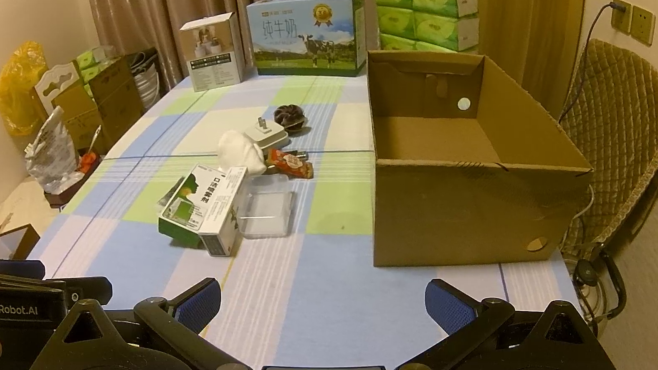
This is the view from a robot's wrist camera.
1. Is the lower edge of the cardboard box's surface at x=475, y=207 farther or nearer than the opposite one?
farther
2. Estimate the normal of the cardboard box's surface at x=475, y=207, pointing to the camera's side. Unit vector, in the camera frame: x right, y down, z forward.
[-0.09, 0.62, -0.78]
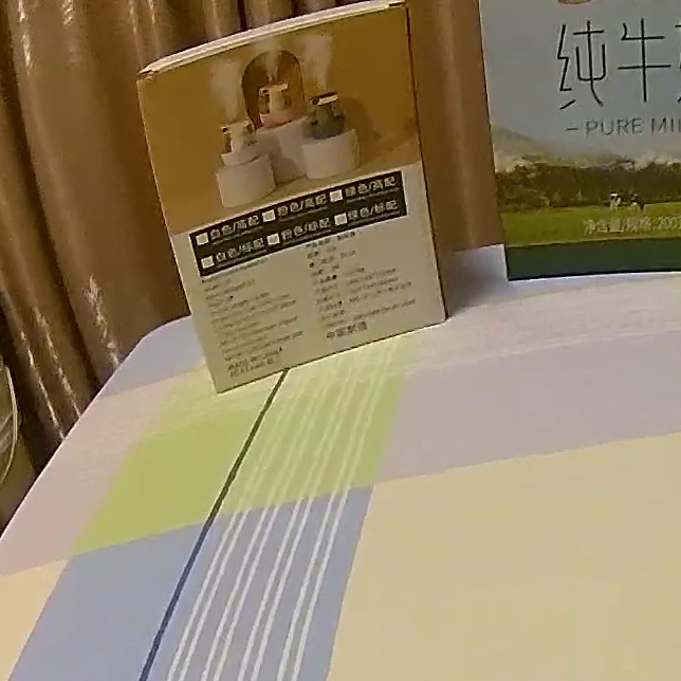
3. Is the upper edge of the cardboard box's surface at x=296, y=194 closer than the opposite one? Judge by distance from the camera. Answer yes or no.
yes
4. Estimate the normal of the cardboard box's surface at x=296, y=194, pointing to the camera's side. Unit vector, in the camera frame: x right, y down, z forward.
[0.07, 0.34, -0.94]
